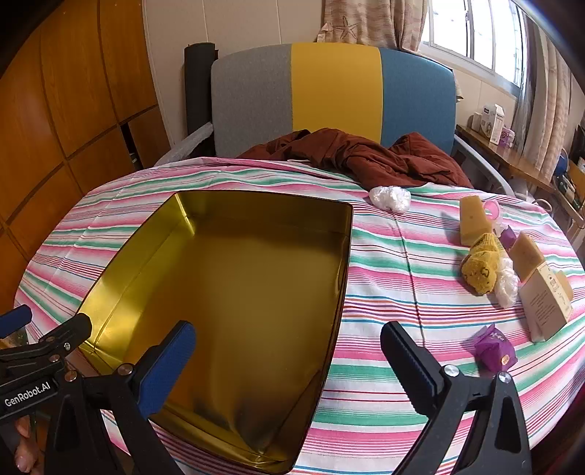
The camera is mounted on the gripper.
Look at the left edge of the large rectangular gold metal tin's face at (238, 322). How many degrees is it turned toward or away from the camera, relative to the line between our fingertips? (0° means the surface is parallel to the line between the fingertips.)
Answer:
Away by 5 deg.
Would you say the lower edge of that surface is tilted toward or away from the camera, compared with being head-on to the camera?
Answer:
Toward.
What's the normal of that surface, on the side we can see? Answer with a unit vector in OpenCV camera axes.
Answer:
x=-0.06, y=-0.72, z=-0.69
